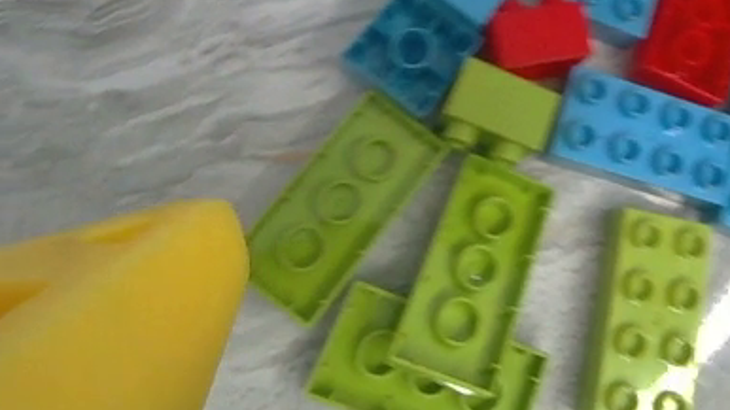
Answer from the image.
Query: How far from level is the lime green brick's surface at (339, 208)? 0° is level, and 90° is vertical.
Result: 1 deg.
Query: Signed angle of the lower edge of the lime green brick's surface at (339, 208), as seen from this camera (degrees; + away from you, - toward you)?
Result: -2
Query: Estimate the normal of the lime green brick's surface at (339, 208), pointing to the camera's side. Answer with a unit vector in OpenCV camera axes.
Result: (0.03, -0.04, -1.00)
